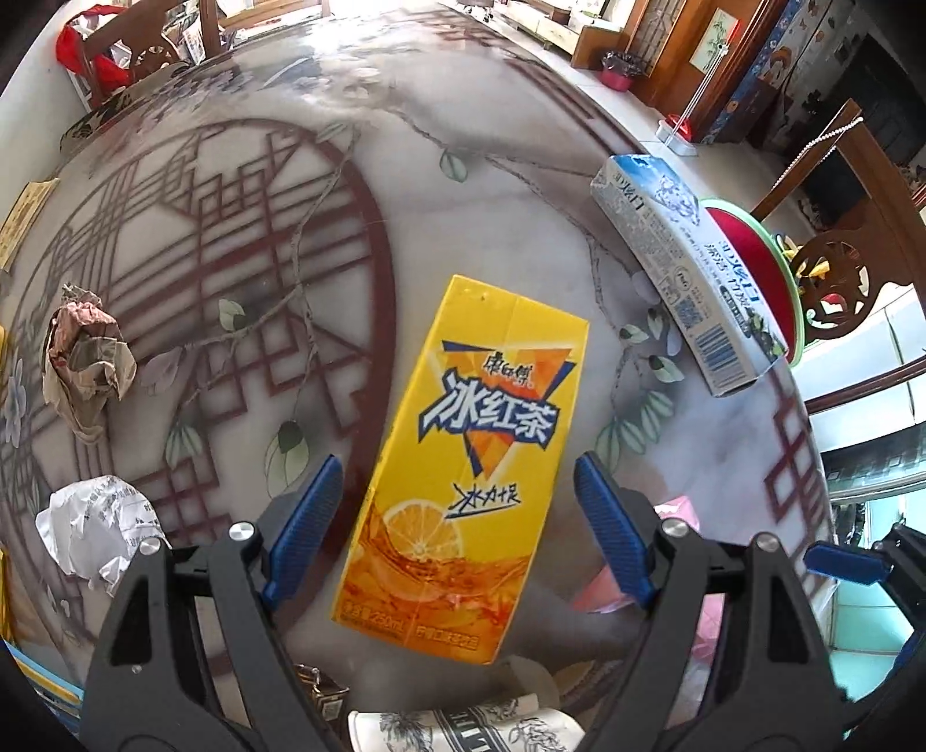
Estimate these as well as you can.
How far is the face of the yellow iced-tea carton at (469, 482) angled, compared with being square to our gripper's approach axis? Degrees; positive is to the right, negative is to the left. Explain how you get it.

Normal (right, down, forward): (0.10, -0.30, -0.95)
Fingers: (-0.02, -0.30, 0.95)
Result: 6

